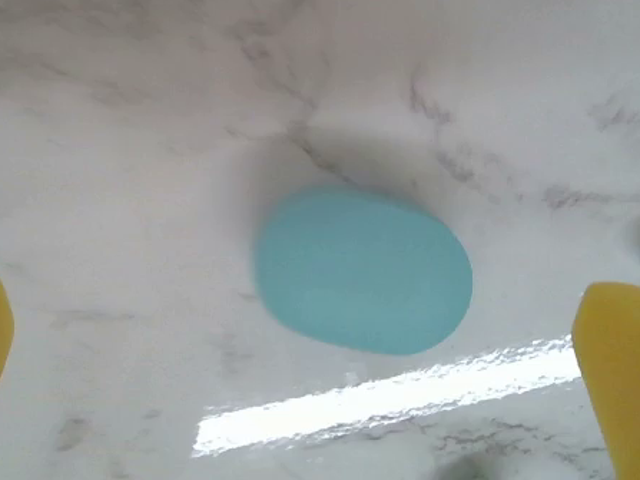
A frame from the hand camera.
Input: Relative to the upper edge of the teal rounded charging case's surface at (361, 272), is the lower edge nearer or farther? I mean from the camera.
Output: Farther
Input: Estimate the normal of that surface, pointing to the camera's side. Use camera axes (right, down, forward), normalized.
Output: x=0.05, y=0.27, z=-0.96
